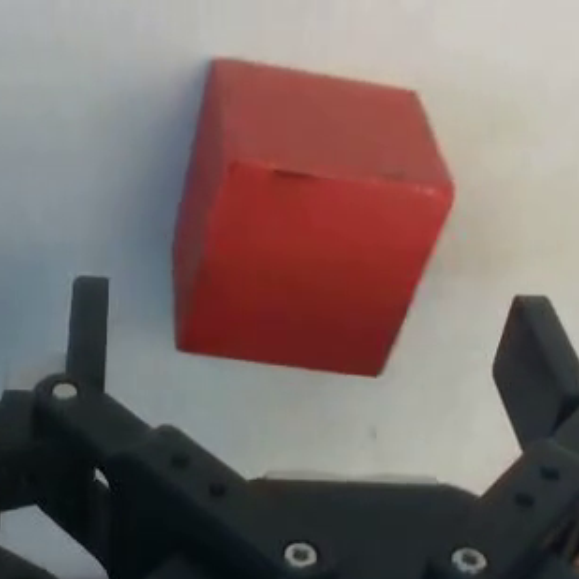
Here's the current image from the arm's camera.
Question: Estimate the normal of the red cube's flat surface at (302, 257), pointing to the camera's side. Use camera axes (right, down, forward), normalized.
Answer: [0.09, 0.57, -0.82]

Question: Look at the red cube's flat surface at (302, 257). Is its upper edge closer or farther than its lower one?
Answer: Closer

